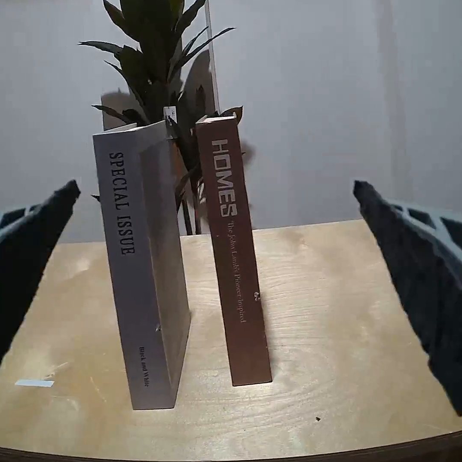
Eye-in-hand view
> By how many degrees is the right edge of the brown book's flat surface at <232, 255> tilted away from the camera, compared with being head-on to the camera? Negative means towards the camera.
-1
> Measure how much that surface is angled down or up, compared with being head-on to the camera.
21° down
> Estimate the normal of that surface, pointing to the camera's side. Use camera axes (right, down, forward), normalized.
x=-0.01, y=0.31, z=-0.95
